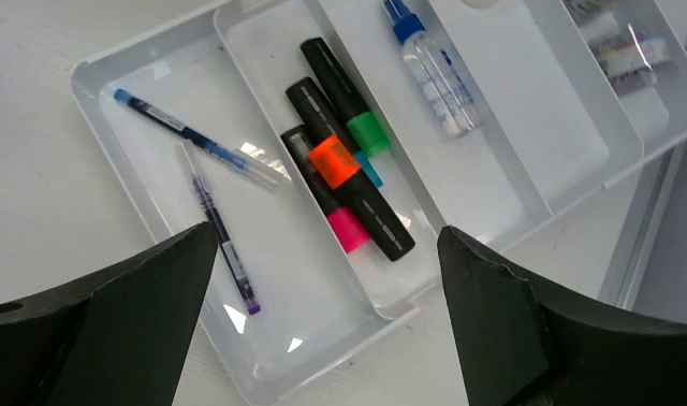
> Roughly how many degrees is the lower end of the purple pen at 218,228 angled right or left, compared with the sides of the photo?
Right by 24°.
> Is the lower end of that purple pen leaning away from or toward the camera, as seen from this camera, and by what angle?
Toward by 4°.
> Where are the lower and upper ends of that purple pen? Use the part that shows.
256,313 and 180,141
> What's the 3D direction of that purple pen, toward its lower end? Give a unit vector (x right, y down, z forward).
[0.42, 0.91, 0.00]
